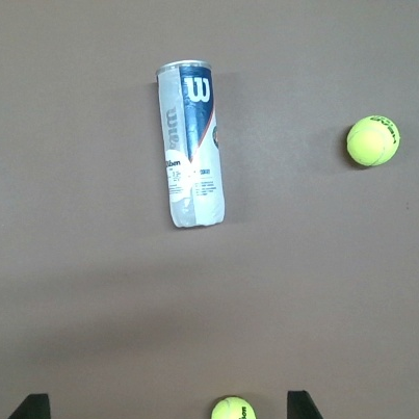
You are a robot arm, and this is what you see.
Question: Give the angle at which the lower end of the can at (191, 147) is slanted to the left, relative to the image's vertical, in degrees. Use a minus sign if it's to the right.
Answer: -4

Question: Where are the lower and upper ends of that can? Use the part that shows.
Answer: (197, 226) and (185, 60)

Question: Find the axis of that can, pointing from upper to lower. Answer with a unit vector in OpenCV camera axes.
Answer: x=0.07, y=1.00, z=0.06

